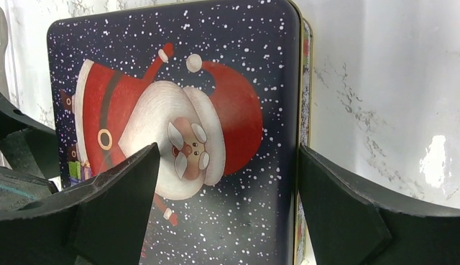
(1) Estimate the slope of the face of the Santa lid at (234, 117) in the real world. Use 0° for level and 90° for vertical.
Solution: 7°
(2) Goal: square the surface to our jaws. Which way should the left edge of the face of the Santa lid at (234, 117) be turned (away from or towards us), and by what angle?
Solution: Turn it towards us by 24°
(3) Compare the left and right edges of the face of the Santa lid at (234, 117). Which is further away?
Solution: The left edge
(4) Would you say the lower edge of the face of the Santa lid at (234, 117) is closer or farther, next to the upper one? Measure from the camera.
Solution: Farther
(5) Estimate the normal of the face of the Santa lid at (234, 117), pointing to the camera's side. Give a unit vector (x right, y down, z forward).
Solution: [-0.41, 0.20, -0.89]
